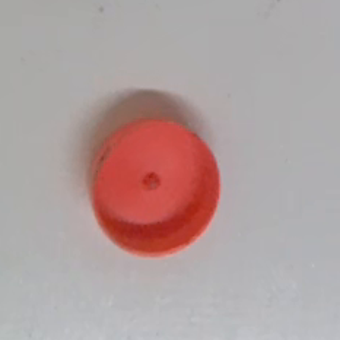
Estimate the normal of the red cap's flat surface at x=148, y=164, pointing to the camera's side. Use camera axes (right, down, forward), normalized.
[0.20, 0.29, -0.94]
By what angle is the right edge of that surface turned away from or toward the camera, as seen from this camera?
11° away from the camera.
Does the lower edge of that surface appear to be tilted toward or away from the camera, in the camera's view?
Away from the camera.
